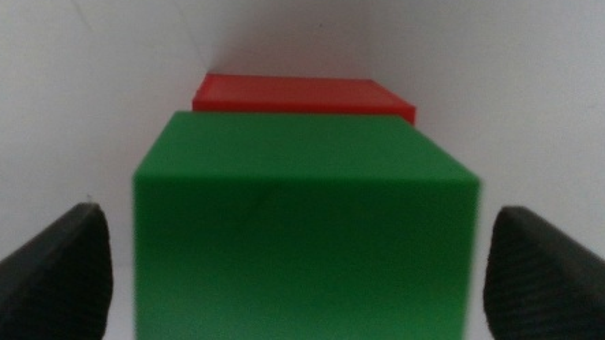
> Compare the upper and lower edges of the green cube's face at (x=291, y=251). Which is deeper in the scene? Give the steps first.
Normal (right, down, forward): (0.13, 0.19, -0.97)
Result: Lower.
